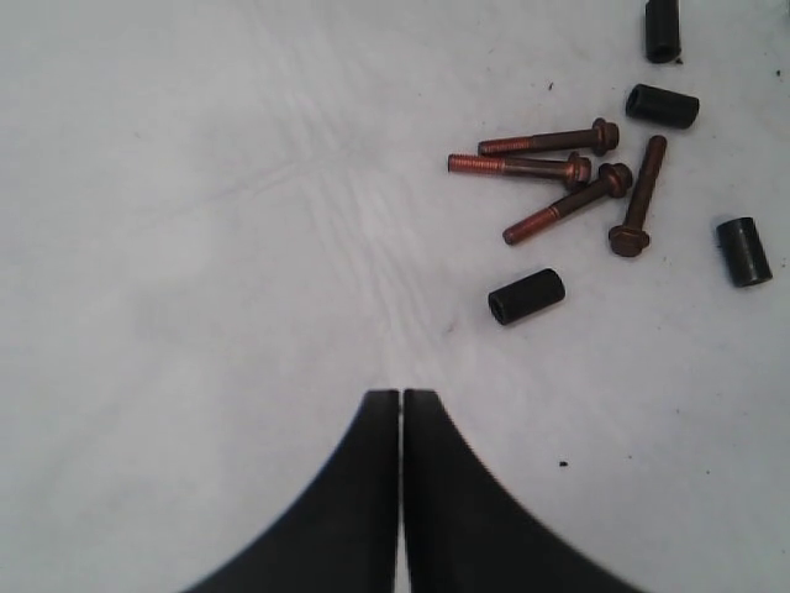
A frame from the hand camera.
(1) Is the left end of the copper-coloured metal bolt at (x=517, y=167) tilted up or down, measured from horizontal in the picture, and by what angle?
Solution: Up by 4°
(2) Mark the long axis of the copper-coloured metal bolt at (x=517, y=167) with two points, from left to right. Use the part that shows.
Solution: (x=448, y=163) and (x=590, y=172)
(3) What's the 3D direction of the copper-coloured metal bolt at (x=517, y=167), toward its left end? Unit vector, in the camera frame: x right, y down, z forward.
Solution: [-1.00, -0.07, 0.02]
